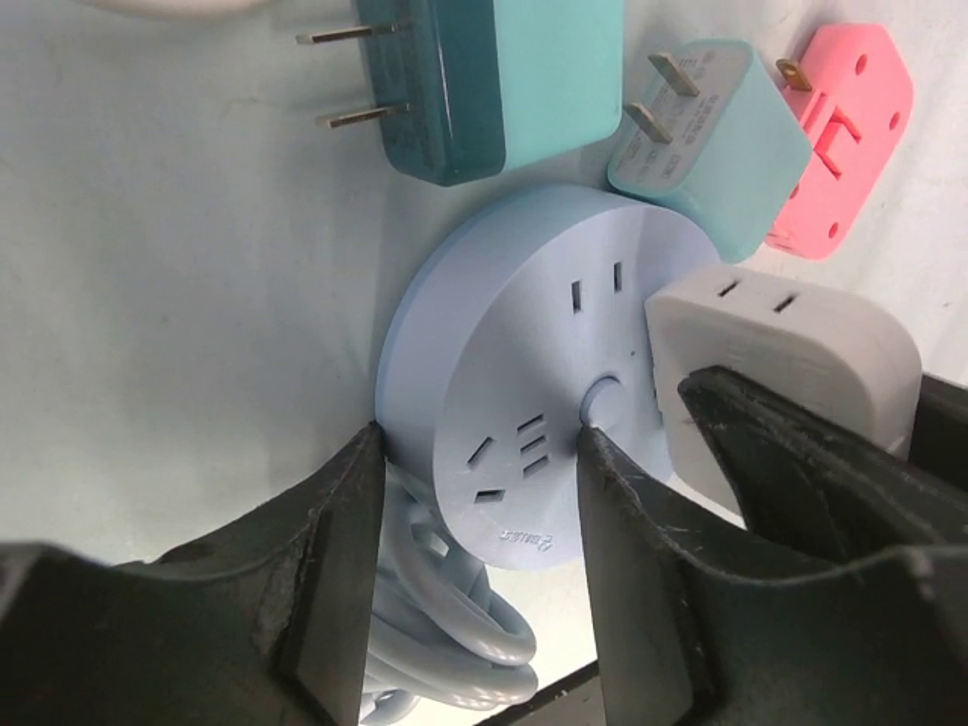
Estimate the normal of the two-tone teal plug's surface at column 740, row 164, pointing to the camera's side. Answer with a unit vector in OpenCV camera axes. [0.52, 0.41, -0.75]
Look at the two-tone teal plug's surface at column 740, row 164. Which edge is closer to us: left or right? Left.
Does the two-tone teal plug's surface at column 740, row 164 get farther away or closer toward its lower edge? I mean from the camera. Farther away.
